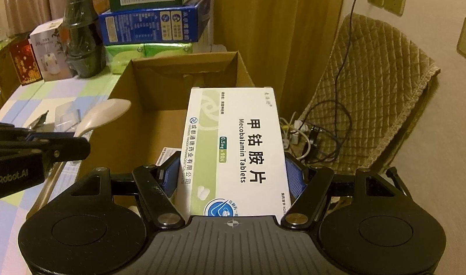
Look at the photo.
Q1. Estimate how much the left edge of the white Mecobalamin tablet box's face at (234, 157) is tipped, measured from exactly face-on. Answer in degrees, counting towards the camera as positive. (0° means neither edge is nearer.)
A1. 0

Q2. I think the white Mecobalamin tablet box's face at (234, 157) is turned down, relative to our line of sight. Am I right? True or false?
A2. False

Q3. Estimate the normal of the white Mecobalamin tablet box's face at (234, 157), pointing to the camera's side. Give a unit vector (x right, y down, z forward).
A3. (0.00, -0.56, -0.83)

